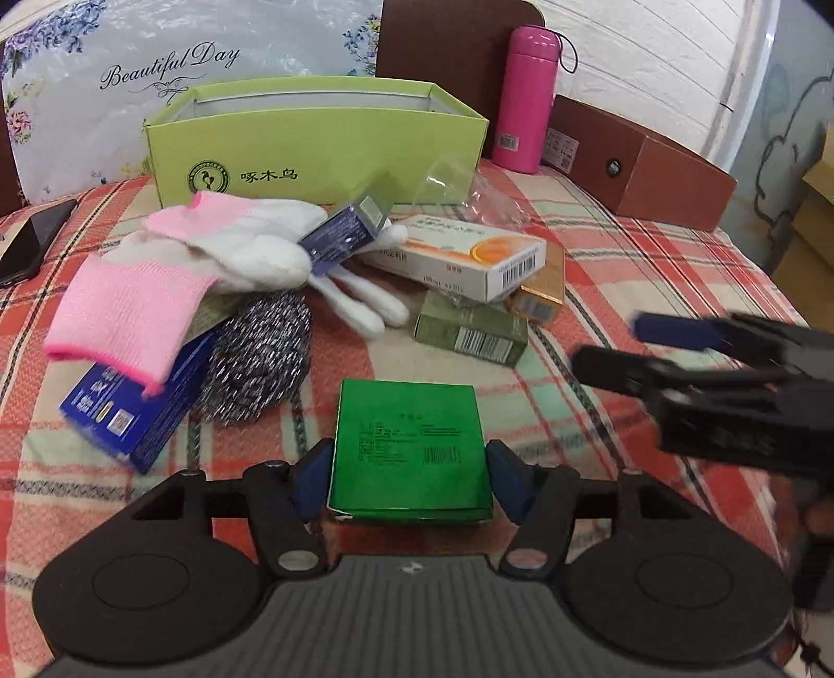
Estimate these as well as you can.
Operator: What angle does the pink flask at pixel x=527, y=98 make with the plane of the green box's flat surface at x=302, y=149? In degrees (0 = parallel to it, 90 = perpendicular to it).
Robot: 9 deg
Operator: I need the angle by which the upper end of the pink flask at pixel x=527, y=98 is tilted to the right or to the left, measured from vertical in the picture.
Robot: 10 deg to the right
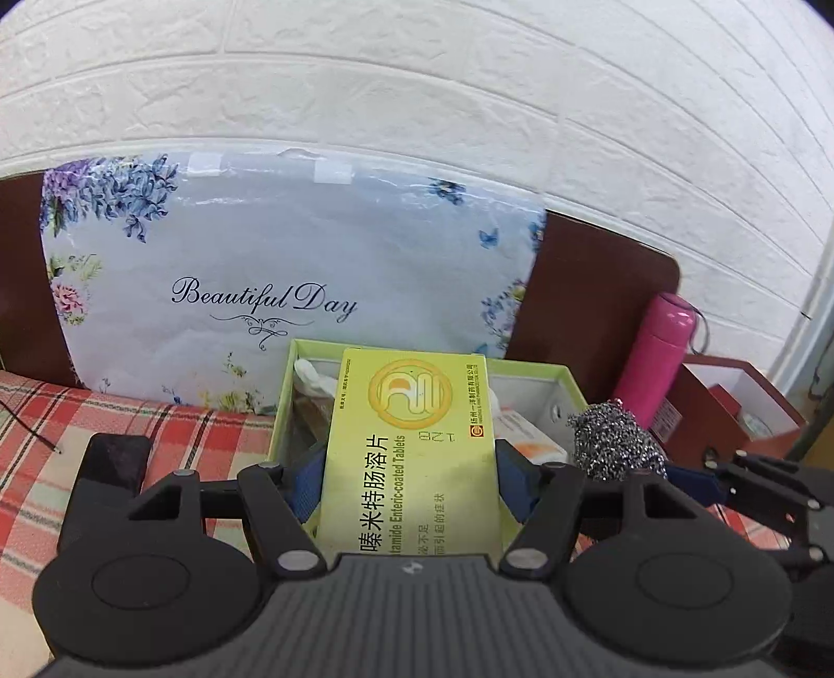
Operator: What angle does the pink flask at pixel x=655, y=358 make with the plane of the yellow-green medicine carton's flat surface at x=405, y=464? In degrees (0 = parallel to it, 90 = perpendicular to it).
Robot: 66 deg
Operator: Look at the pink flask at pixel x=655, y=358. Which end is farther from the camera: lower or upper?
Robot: the lower end
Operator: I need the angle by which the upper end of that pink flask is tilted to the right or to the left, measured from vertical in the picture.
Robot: 21 deg to the right
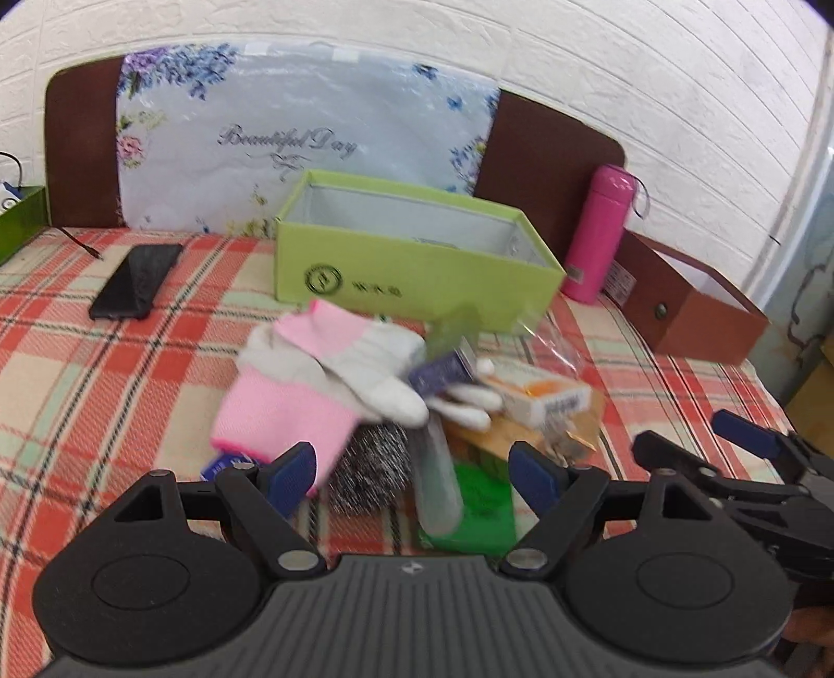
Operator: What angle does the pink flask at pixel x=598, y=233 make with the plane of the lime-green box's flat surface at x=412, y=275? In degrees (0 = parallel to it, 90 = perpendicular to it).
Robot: 9 deg
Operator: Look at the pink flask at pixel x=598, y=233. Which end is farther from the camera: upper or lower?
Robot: the lower end
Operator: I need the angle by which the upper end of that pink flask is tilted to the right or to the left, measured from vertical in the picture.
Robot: 17 deg to the right
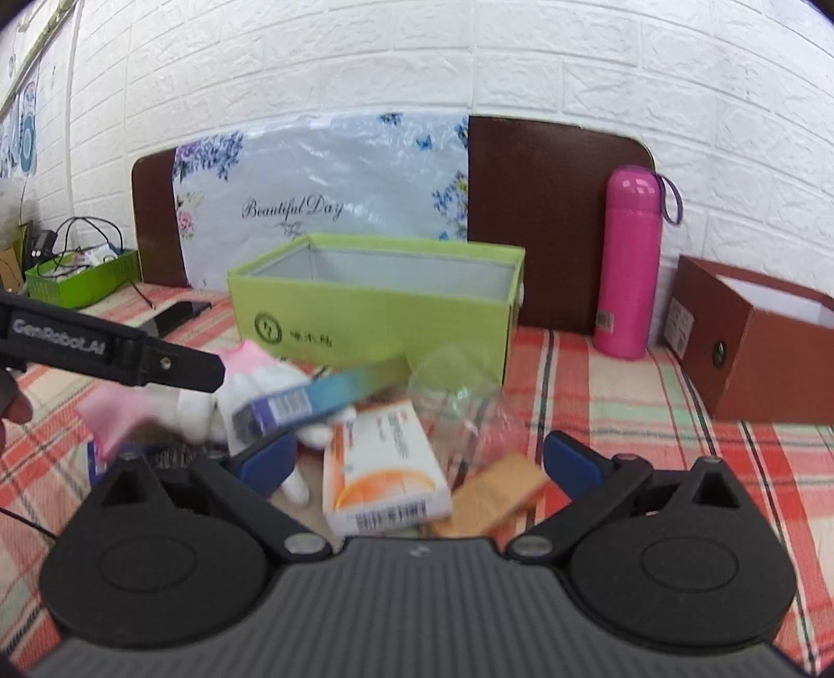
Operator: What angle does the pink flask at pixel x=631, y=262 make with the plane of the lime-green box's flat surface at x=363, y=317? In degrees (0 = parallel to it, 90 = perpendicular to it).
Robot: 10 deg
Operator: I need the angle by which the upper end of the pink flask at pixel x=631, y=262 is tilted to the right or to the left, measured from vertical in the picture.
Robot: 8 deg to the right
